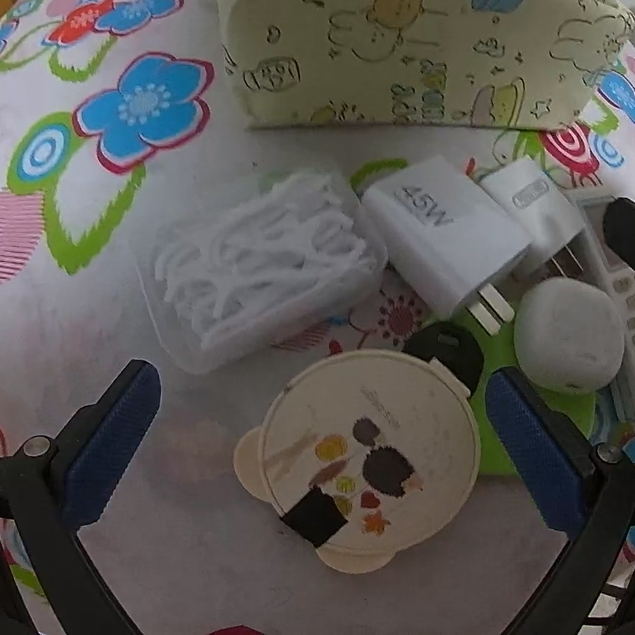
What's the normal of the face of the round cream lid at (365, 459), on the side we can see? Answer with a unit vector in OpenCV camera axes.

[-0.04, -0.17, -0.98]

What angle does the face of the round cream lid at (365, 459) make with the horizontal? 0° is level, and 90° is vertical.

8 degrees.

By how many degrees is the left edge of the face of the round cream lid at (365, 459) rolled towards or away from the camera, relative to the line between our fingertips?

Away by 3 degrees.

